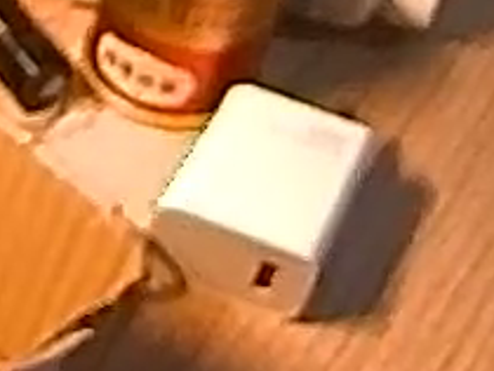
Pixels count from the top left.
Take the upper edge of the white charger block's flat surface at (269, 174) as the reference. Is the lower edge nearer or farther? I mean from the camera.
nearer
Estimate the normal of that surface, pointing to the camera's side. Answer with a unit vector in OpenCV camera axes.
(0.24, -0.66, -0.71)
